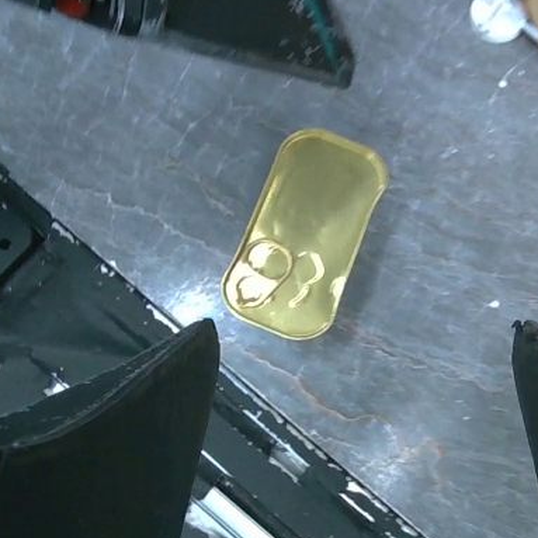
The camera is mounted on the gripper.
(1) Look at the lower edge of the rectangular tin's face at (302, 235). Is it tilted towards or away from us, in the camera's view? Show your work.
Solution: Normal (right, down, forward): (-0.09, -0.18, -0.98)
Result: towards us
